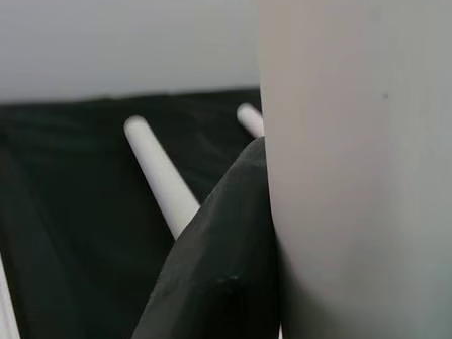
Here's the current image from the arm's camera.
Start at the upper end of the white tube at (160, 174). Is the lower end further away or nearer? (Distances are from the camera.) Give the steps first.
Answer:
Ends: lower (187, 231); upper (132, 116)
Axis, upper to lower (right, down, forward): x=0.38, y=0.55, z=-0.74
Result: nearer
